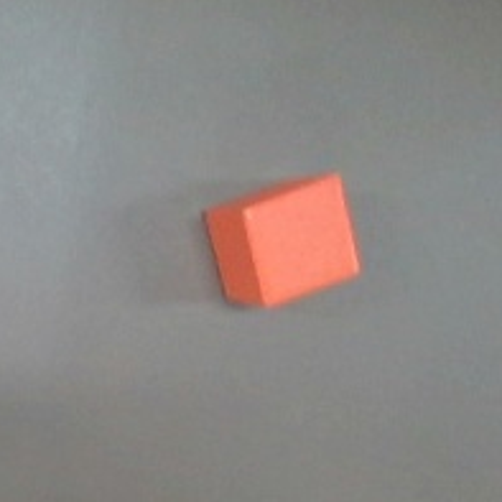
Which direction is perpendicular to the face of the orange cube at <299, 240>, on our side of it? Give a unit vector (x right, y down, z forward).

[0.43, 0.06, -0.90]

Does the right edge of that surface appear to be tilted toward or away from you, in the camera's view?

away

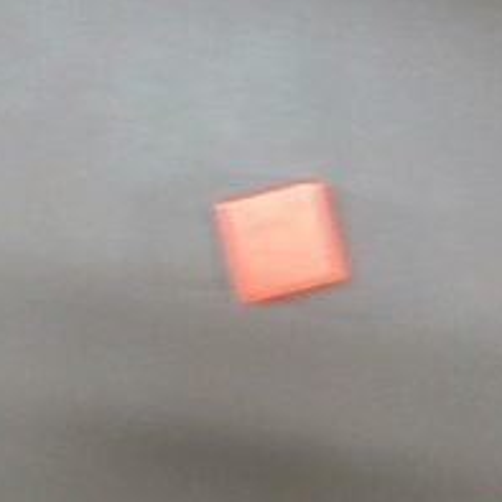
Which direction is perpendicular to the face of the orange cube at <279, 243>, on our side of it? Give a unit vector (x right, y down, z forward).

[0.02, 0.12, -0.99]

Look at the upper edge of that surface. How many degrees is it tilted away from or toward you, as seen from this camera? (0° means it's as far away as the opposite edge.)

toward by 6°

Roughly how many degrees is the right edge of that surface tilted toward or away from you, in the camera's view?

away by 3°

